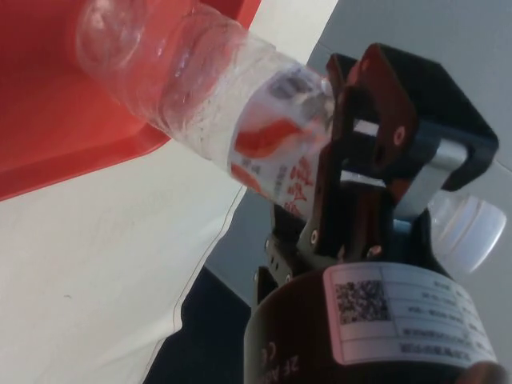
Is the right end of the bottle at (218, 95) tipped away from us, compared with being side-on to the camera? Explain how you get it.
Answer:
Ends: right (337, 171); left (83, 8)
Axis, left to right (right, down, forward): [0.76, 0.54, -0.38]
Result: no
